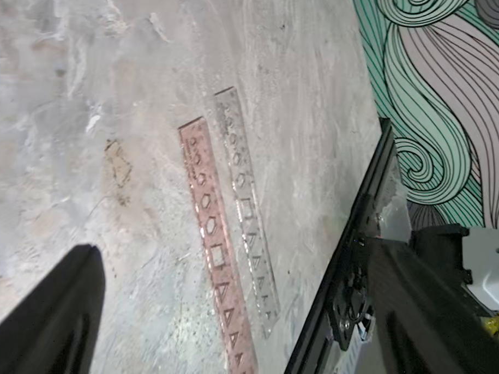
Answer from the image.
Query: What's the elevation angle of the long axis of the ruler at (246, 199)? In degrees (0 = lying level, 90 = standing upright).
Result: 0°.
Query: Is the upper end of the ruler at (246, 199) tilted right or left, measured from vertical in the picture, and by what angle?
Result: 12° left.
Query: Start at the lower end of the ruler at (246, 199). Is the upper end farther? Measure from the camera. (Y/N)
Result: N
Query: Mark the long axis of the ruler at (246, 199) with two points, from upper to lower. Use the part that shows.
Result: (224, 89) and (274, 335)
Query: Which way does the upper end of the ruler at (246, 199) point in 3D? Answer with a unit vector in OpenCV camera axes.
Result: [-0.20, -0.90, -0.39]
